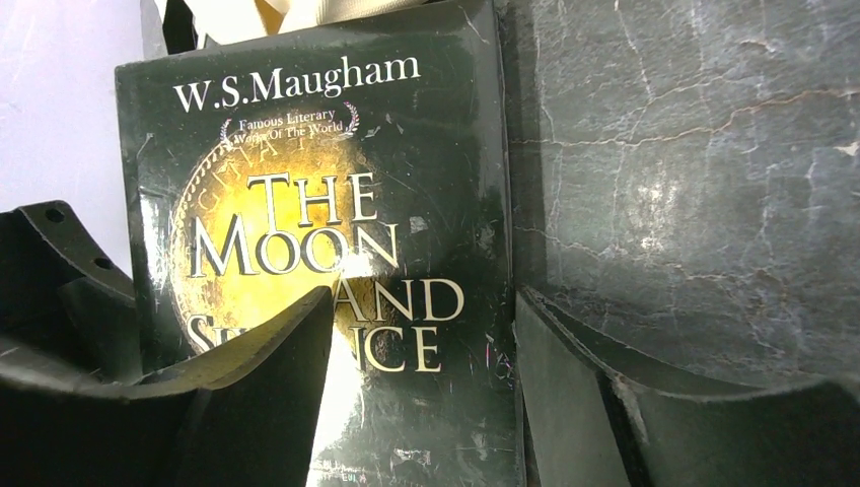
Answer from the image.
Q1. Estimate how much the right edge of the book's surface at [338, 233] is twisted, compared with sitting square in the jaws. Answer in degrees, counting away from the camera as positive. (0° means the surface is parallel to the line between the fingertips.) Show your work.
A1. Normal (right, down, forward): (-0.21, 0.06, -0.98)
Line between the fingertips: (1.00, 0.00, 0.00)
Result: -12

